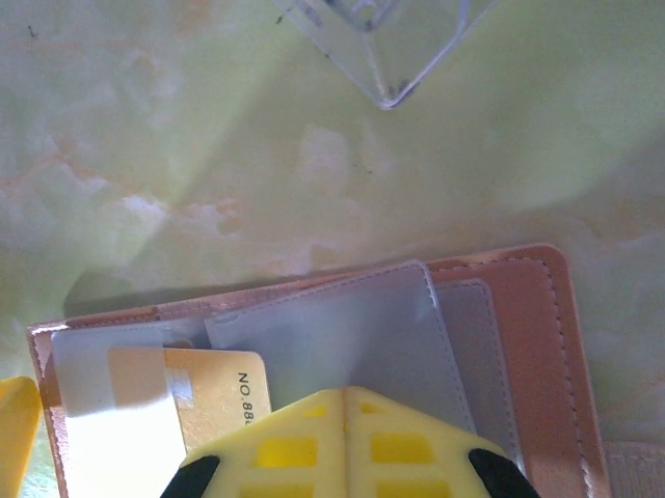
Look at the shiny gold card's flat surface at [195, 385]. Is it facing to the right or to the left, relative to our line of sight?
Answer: to the left
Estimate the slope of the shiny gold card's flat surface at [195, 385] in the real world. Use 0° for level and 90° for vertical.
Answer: 1°
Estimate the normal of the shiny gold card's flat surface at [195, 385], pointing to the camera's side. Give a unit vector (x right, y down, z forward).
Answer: (-0.37, 0.05, -0.93)
